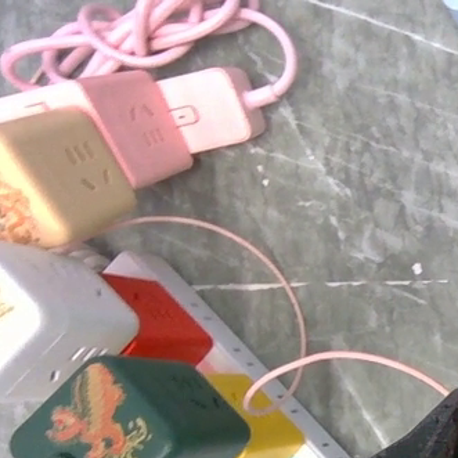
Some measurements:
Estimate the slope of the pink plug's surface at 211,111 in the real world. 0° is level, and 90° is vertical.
29°.

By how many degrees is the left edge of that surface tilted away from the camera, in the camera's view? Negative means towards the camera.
27

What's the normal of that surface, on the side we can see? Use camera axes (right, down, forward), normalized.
(-0.44, 0.28, -0.86)

